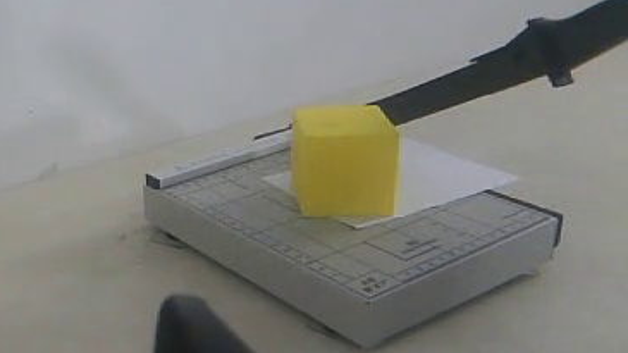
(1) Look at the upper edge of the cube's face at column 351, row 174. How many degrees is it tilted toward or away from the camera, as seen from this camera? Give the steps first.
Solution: Normal (right, down, forward): x=0.13, y=0.40, z=-0.91
Result: toward by 23 deg
